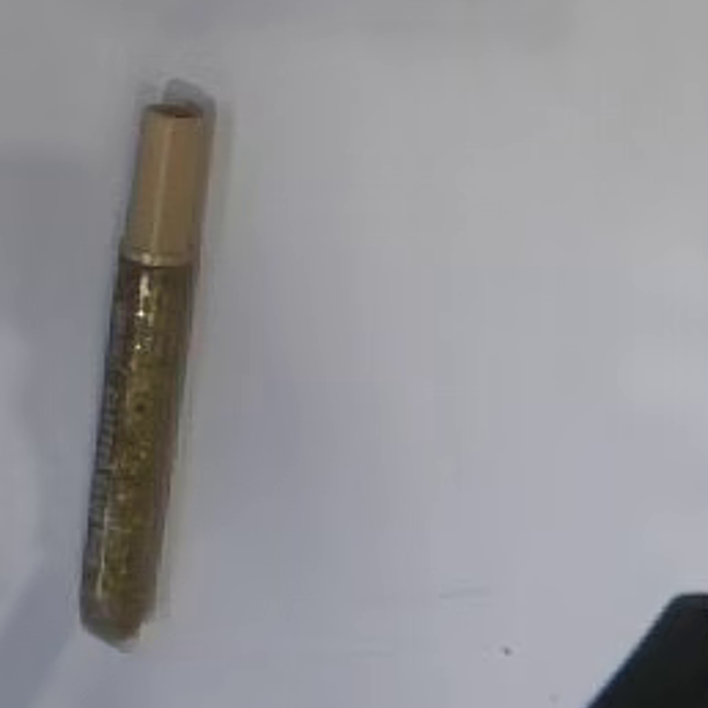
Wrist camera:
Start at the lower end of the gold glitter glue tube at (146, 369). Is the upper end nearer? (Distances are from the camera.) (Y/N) Y
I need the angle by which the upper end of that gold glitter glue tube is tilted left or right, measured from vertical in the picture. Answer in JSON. {"direction": "right", "degrees": 8}
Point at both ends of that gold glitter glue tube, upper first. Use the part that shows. (182, 102) and (109, 643)
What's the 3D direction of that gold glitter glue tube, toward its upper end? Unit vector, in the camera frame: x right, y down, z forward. (0.15, -0.91, -0.38)
